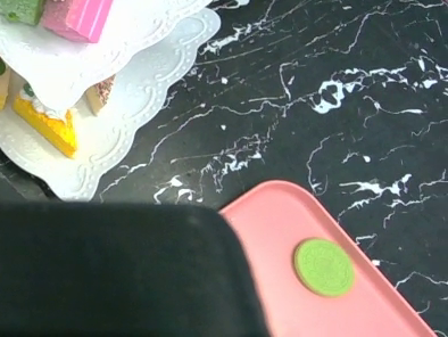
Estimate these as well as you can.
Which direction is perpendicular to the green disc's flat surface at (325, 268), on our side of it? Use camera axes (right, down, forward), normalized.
[0.38, -0.25, -0.89]
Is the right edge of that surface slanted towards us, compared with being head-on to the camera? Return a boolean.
False
